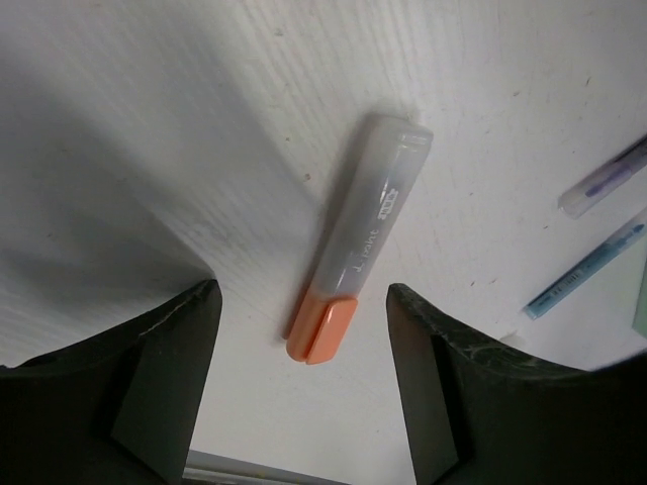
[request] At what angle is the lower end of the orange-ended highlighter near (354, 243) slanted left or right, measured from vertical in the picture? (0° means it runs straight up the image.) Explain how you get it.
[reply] Ends: lower (303, 363); upper (407, 121)
Result: 23 deg left
